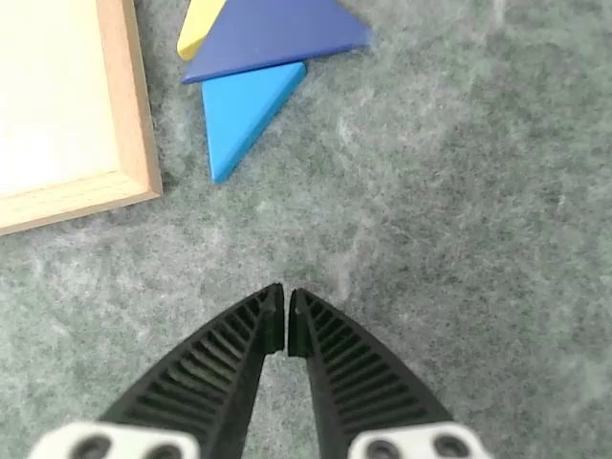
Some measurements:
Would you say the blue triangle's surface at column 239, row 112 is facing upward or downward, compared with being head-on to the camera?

Upward.

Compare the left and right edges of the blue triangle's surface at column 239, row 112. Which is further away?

The left edge.

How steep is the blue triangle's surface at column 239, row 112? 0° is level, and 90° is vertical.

1 degree.

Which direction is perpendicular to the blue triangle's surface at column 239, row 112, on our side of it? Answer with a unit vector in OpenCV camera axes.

x=-0.13, y=-0.08, z=-0.99

